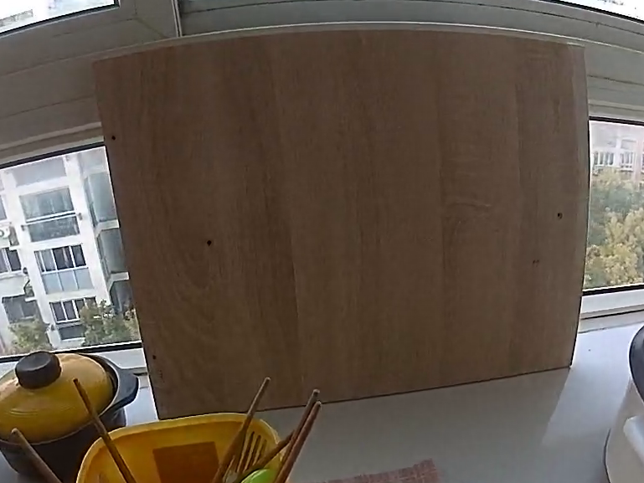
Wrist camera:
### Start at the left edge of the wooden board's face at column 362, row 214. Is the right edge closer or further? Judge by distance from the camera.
Further

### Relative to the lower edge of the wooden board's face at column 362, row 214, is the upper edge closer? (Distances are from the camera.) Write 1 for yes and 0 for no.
1

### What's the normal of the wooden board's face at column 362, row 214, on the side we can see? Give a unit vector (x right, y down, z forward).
[0.18, 0.23, -0.96]

